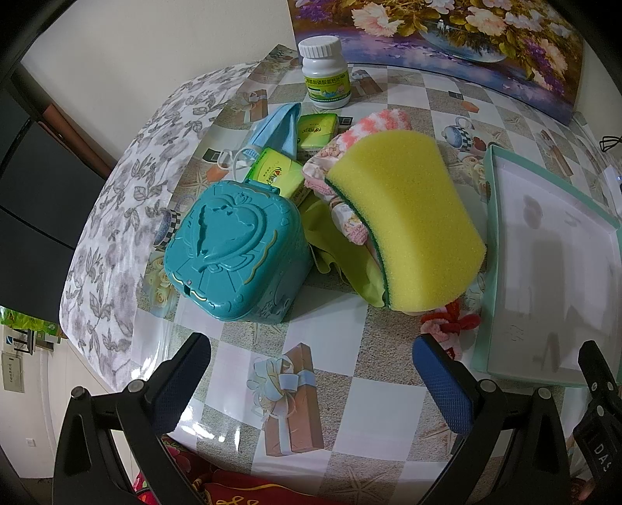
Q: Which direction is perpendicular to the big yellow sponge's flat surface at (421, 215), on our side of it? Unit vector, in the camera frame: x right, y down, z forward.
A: (0.25, -0.16, -0.95)
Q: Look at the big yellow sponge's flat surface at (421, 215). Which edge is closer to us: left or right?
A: left
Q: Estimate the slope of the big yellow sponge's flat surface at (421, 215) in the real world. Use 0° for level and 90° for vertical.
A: 28 deg
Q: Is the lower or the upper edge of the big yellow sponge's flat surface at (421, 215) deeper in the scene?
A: upper
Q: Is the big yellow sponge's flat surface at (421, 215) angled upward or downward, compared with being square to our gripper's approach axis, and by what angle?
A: up by 22 deg
